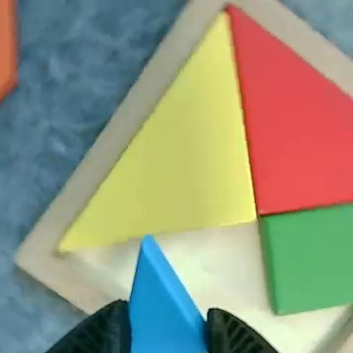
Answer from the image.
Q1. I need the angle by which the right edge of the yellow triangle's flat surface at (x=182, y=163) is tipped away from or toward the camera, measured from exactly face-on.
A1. 1° away from the camera

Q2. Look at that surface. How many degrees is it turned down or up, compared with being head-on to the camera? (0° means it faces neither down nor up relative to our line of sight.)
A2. 3° up

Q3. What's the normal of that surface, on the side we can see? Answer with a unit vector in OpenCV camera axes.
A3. (0.00, -0.02, -1.00)

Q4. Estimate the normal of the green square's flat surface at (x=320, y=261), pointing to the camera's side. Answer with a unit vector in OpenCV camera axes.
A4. (0.02, 0.02, -1.00)

